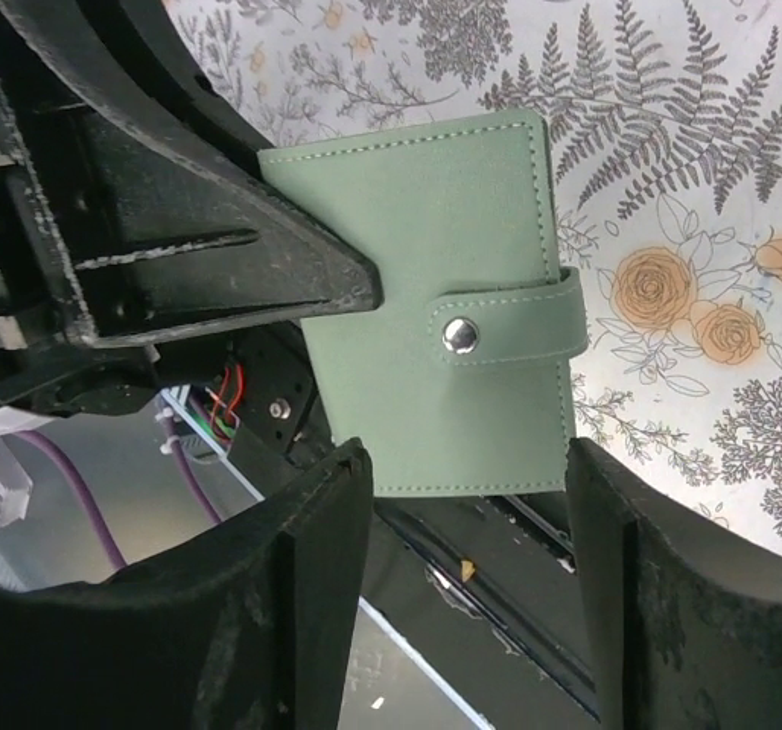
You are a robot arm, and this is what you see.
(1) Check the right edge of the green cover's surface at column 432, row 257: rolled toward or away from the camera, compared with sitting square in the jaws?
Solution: toward
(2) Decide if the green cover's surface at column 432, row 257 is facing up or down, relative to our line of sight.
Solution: down
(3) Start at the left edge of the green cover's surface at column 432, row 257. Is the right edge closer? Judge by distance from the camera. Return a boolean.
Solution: true
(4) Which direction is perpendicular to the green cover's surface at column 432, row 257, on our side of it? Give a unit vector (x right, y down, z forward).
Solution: x=-0.30, y=0.35, z=-0.89
